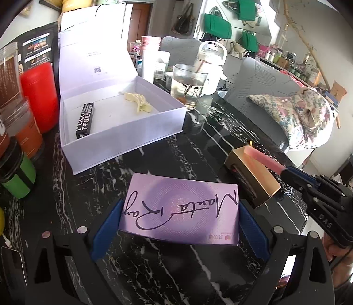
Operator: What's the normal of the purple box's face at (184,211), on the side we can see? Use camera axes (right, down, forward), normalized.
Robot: [-0.03, -0.59, -0.80]
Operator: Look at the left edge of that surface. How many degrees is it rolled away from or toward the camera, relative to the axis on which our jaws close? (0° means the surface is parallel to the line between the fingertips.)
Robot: Away from the camera by 2 deg
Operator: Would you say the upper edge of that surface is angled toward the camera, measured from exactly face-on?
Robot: Nope
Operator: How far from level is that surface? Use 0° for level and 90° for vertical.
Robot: 14 deg
